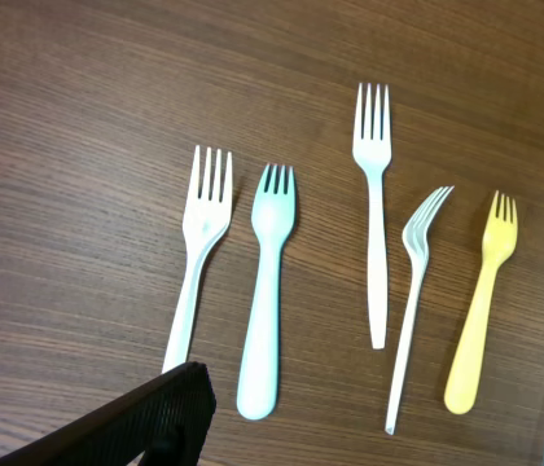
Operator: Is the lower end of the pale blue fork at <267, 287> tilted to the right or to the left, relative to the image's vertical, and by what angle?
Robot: to the left by 6°
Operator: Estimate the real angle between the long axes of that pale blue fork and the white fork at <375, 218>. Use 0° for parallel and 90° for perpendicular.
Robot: 6°
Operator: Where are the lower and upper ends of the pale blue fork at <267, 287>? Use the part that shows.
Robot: <255, 419> and <279, 165>
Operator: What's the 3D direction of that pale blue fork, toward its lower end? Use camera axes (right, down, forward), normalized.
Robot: (-0.09, 0.99, -0.13)
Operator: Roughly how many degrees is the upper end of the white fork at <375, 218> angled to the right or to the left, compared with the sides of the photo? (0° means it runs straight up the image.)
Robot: to the left by 2°
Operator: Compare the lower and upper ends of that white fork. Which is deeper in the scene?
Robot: the upper end
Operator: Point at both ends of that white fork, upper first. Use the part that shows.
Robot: <371, 84> and <380, 348>
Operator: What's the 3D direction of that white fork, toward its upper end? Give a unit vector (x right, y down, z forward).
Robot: (0.01, -0.98, 0.19)
